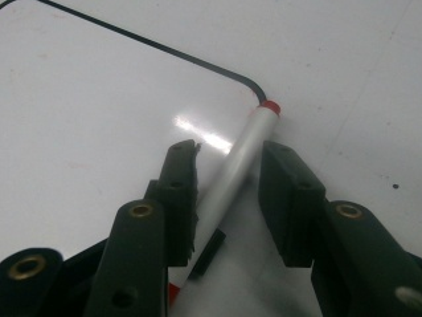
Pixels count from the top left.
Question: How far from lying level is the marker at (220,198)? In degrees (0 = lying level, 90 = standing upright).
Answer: 1 degree

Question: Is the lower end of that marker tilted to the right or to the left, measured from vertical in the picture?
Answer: Left

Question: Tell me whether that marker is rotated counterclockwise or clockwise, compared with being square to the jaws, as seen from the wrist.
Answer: CW

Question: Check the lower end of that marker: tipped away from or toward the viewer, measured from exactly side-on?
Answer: Toward

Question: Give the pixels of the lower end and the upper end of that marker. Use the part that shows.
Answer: (166,302) and (271,101)

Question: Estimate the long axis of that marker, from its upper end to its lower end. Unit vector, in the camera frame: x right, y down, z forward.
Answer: x=-0.46, y=0.82, z=-0.35

